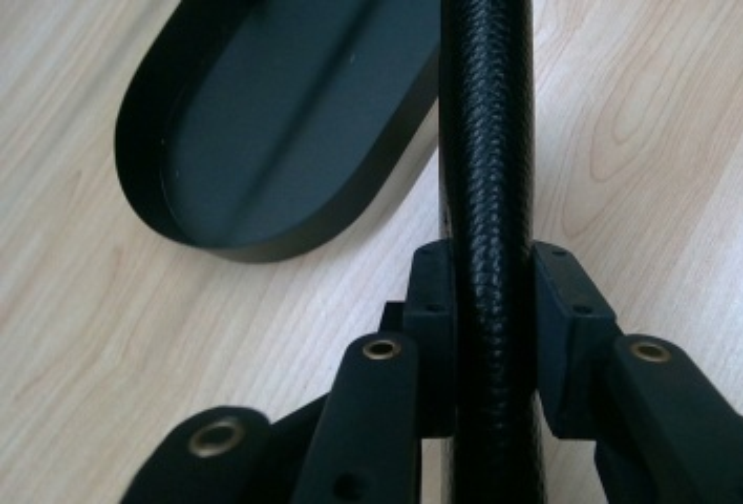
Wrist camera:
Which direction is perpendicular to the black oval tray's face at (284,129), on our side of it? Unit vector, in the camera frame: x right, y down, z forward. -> (-0.35, -0.23, -0.91)
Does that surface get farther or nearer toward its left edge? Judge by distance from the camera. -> farther
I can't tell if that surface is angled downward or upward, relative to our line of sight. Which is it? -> up
